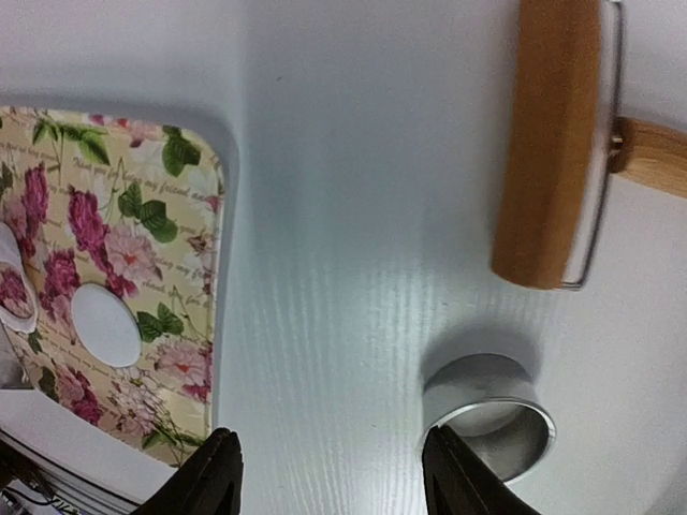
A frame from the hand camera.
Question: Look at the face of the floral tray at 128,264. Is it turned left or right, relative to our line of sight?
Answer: left

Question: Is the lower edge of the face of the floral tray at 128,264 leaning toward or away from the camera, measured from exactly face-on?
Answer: away

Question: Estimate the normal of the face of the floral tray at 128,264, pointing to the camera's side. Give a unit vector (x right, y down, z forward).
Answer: [-0.15, 0.33, -0.93]

